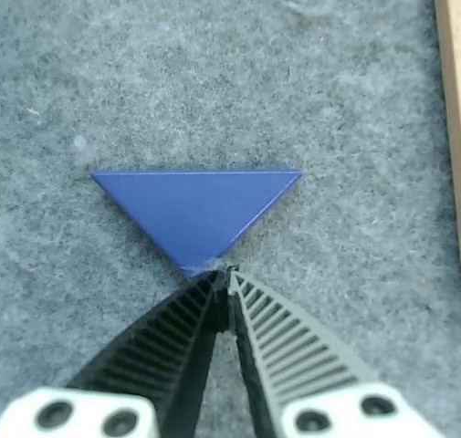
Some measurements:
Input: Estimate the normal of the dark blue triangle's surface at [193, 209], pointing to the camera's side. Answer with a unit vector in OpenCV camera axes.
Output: (-0.06, -0.02, -1.00)
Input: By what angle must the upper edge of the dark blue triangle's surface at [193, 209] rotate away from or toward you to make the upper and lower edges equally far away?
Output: turn it 3° toward me
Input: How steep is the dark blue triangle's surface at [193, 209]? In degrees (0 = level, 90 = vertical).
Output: 1°
